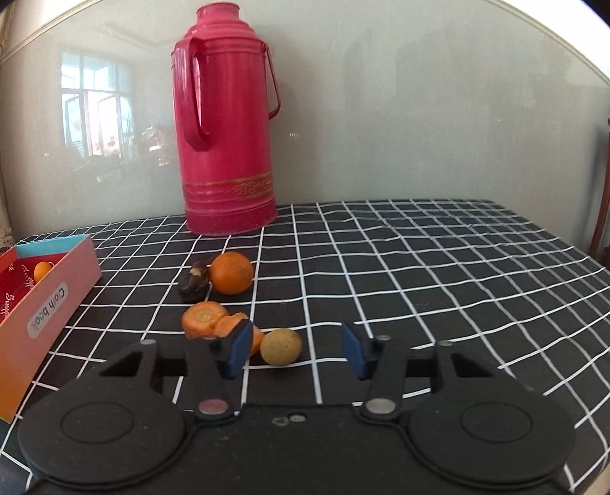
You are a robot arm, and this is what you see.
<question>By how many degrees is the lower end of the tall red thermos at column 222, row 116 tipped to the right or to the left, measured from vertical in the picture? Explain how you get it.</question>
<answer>Ends: lower column 229, row 235; upper column 224, row 1
Result: 1 deg to the right</answer>
